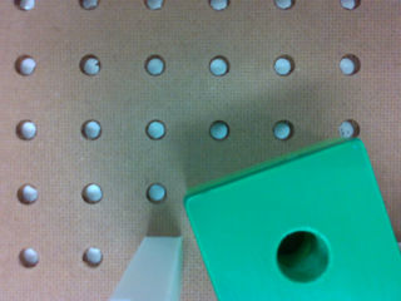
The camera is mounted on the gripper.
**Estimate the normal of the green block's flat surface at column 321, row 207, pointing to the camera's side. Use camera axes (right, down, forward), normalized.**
[0.00, 0.03, -1.00]

